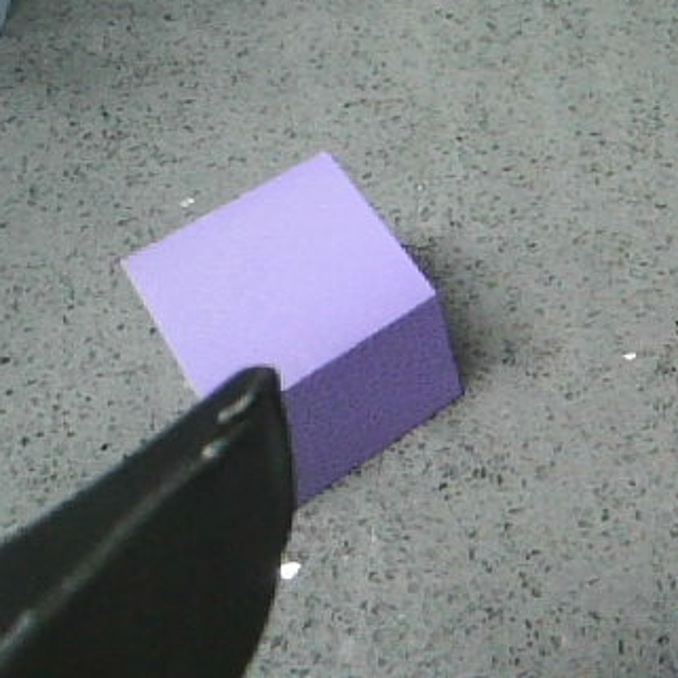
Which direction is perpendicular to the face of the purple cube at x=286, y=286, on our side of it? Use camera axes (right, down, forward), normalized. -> [-0.20, -0.46, -0.87]
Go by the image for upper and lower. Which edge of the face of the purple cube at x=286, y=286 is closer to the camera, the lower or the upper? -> The lower edge
